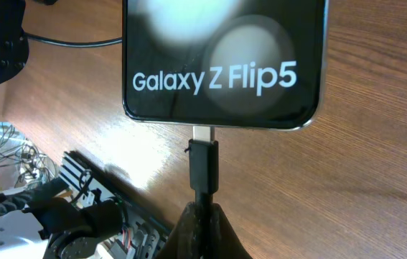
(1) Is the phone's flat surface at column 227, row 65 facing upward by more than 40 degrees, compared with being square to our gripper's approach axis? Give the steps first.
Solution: Normal (right, down, forward): x=-0.43, y=0.09, z=-0.90
Fingers: x=0.02, y=-0.42, z=0.91
Result: no
